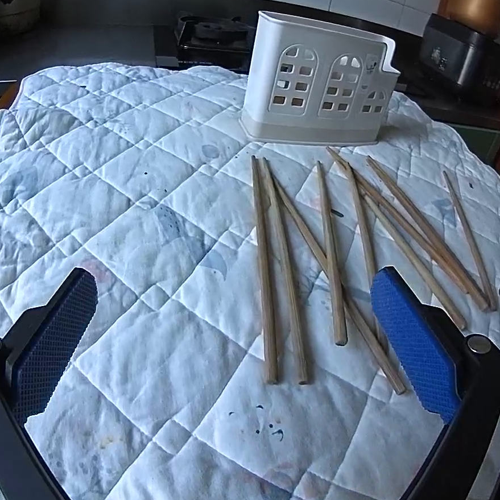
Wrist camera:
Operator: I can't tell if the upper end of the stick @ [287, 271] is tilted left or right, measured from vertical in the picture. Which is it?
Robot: left
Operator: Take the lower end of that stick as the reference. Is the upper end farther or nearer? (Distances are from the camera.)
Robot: farther
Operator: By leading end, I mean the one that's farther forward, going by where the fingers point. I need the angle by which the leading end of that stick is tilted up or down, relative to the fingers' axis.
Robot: up by 19°
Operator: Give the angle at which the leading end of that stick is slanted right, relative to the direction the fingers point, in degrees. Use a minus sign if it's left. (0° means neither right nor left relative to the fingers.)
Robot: -2
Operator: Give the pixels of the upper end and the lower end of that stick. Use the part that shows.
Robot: [265, 158] and [307, 383]
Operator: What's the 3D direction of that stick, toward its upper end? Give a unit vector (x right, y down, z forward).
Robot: (-0.07, -0.73, 0.68)
